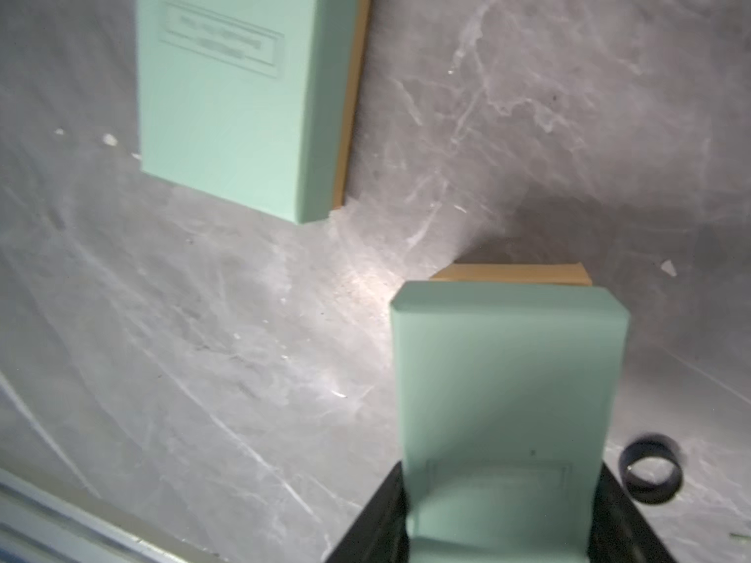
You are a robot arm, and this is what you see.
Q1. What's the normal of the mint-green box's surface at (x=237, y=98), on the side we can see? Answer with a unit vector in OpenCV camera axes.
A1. [-0.41, 0.26, -0.88]

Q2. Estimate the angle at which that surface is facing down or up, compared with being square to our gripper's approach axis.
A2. up by 10 deg

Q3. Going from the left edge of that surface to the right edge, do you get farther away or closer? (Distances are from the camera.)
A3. closer

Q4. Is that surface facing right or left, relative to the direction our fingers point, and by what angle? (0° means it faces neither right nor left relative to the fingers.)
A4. left by 6 deg

